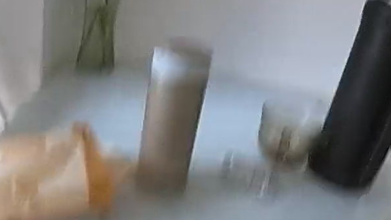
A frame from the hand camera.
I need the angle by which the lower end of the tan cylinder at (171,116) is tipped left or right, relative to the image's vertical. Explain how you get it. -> Ends: lower (158,192); upper (186,42)
Result: left by 11°
